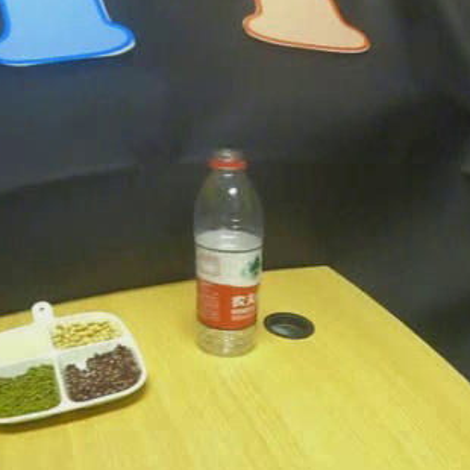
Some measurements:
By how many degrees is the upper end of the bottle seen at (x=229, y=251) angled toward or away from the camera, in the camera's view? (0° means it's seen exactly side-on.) 11° toward
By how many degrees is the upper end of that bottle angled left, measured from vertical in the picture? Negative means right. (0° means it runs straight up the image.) -1
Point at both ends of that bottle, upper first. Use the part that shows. (x=228, y=149) and (x=224, y=356)
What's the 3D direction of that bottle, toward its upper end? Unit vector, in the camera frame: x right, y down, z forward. [0.04, -0.99, -0.14]
